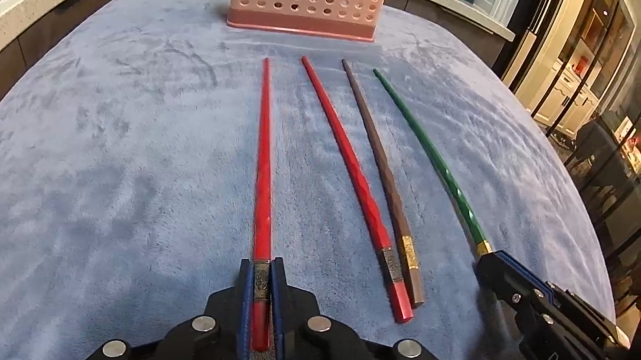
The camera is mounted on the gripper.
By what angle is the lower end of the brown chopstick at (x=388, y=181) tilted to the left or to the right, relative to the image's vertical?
17 degrees to the right
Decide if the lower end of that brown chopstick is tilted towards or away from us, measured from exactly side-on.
towards us
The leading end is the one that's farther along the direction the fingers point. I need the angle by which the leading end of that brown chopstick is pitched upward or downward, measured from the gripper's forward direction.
38 degrees upward
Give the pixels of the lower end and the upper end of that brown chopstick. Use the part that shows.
(x=417, y=307) and (x=343, y=60)
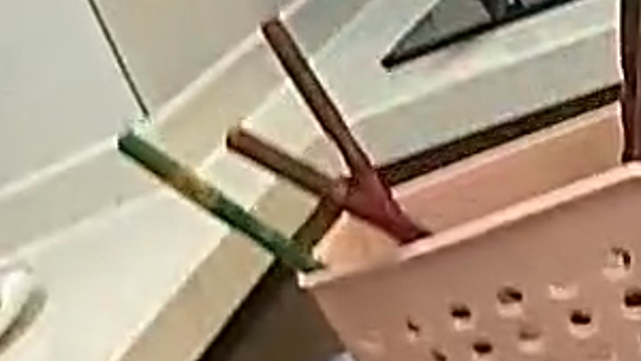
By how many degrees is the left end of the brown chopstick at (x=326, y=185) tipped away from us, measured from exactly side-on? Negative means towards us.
-16
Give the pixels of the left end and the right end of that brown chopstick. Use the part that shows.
(x=226, y=135) and (x=427, y=234)
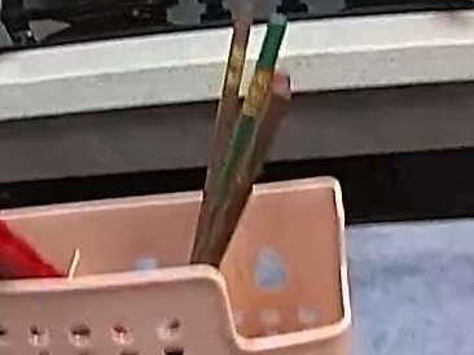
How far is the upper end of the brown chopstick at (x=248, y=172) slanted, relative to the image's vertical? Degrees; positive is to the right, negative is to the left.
24
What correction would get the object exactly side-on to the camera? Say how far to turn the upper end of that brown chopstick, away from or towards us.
turn it 28 degrees away from us
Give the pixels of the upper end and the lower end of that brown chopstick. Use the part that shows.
(x=289, y=76) and (x=205, y=267)
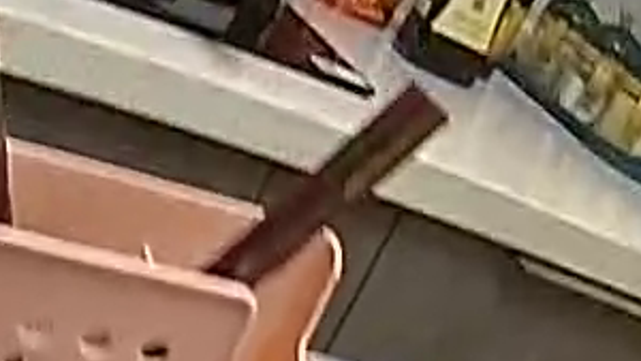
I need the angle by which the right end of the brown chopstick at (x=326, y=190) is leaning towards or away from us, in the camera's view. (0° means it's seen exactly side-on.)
6 degrees towards us
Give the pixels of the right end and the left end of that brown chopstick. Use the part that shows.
(x=433, y=98) and (x=219, y=282)
